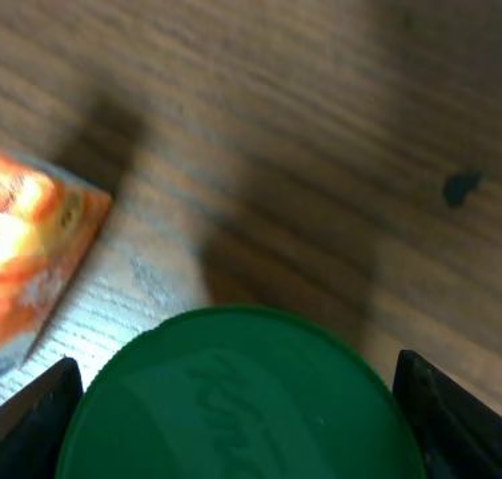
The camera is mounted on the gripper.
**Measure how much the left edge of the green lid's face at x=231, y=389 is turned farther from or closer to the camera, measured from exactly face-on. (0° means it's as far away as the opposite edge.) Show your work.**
Normal (right, down, forward): [0.11, -0.47, -0.87]
Result: closer to the camera by 4 degrees

